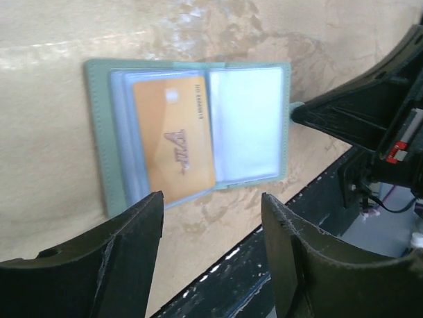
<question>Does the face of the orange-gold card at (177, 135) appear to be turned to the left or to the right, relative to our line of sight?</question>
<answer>To the right.</answer>
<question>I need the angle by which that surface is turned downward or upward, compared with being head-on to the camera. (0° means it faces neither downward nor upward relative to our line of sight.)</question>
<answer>Downward by 6°.</answer>
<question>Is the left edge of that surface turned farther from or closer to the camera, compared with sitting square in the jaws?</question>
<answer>Closer to the camera.</answer>
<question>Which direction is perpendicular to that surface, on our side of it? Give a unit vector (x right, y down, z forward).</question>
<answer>x=0.58, y=0.17, z=-0.80</answer>
